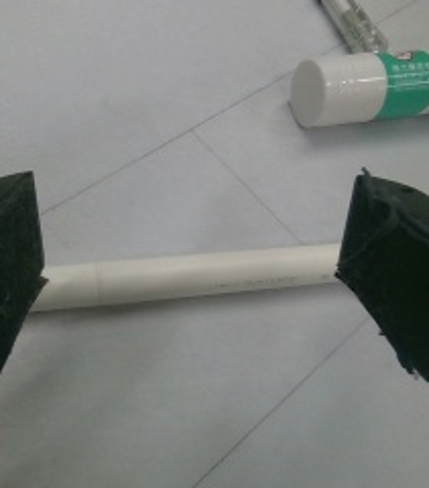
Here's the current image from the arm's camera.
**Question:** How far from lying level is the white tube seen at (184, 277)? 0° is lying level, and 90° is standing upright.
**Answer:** 1°

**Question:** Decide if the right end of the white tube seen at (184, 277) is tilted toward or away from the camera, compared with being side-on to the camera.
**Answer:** away from the camera

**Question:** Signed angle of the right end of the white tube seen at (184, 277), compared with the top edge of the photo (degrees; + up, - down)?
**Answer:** 5

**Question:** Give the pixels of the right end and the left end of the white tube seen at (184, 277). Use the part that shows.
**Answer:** (340, 263) and (32, 291)

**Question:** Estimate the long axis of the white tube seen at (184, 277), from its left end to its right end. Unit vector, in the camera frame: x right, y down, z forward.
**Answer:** x=0.96, y=-0.08, z=0.28

